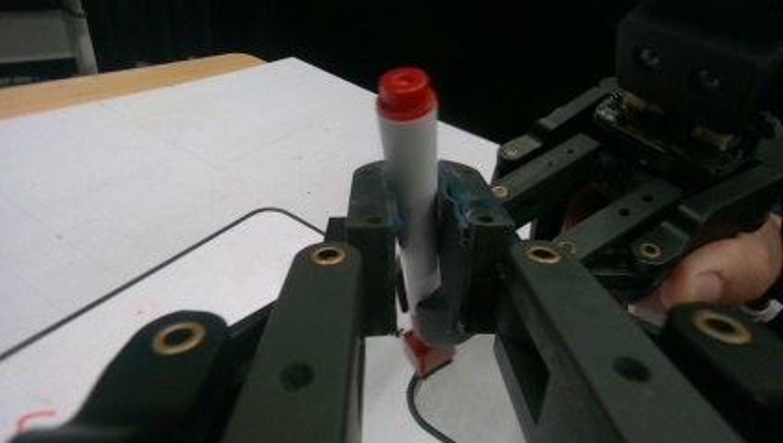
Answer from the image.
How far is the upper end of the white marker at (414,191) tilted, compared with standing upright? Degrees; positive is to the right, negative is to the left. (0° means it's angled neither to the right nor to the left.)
-21
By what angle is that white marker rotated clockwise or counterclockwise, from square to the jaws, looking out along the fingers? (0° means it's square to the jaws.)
6 degrees counterclockwise
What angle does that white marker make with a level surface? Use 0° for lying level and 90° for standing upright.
69 degrees
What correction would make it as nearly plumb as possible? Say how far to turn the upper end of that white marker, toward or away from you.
Turn it 1 degree away from me
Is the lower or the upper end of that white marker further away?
The lower end
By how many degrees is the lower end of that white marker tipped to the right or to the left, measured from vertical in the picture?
5 degrees to the right
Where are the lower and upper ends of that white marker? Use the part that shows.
(424,310) and (404,68)
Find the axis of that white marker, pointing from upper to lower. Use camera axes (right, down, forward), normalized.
x=0.10, y=0.85, z=0.52
